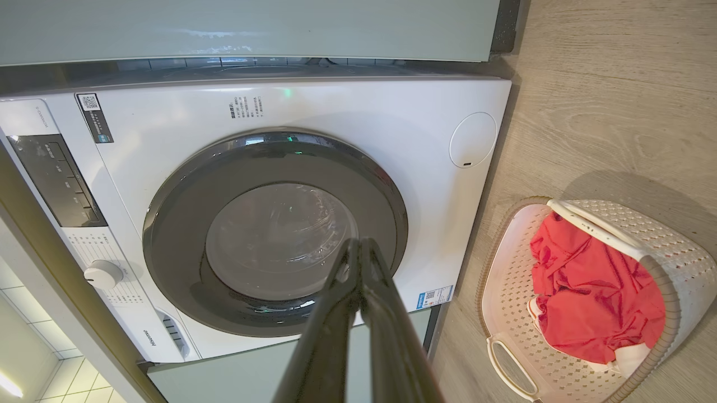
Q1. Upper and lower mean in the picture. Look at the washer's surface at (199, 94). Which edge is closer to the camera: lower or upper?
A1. the upper edge

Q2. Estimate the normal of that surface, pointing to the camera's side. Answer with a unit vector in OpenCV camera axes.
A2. [0.26, 0.47, -0.84]

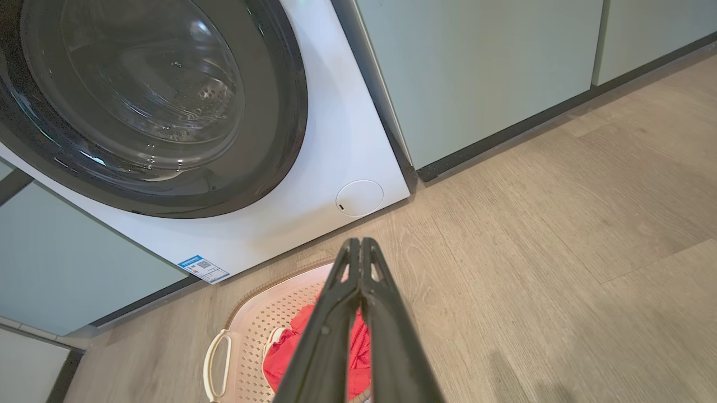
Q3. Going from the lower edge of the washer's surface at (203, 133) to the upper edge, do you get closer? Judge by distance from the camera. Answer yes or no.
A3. yes

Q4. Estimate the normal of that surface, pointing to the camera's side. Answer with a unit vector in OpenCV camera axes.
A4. [0.13, 0.64, -0.76]

